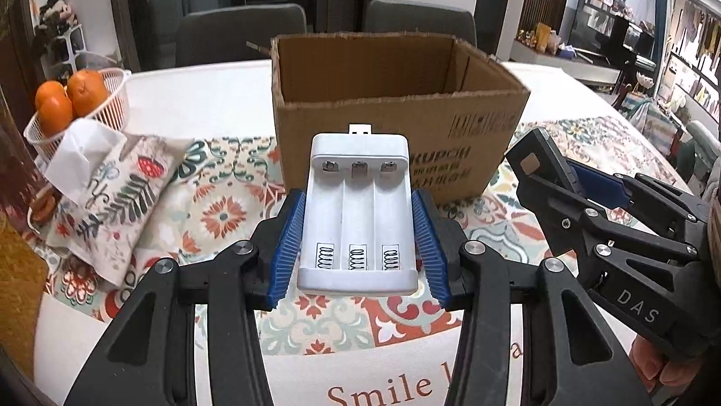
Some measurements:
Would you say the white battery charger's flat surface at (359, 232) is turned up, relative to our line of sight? yep
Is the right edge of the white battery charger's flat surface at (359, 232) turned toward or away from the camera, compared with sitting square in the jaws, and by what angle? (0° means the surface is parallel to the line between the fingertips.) 0 deg
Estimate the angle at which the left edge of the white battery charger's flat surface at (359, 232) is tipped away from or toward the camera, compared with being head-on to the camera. toward by 1 deg
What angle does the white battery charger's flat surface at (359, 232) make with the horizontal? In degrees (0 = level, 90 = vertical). 14 deg
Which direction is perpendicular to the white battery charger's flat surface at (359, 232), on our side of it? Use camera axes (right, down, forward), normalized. (0.03, -0.43, -0.90)
